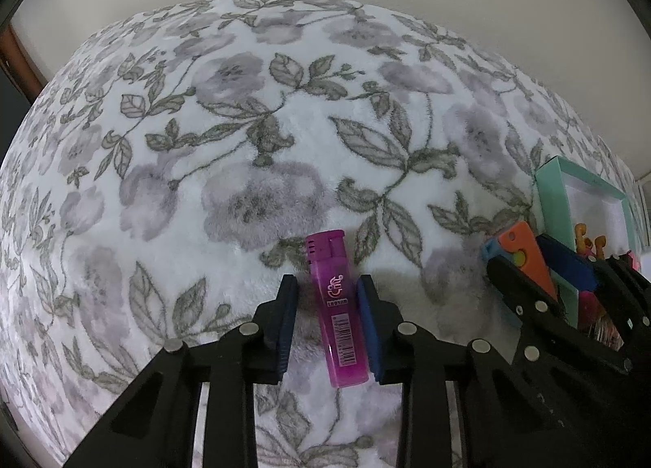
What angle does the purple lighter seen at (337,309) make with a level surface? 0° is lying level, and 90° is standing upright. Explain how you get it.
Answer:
Ends: lower (350,385); upper (323,231)
Axis, upper to lower (right, down, forward): (0.17, 0.96, -0.23)
Up: (0.06, -0.24, -0.97)
Result: 0 degrees
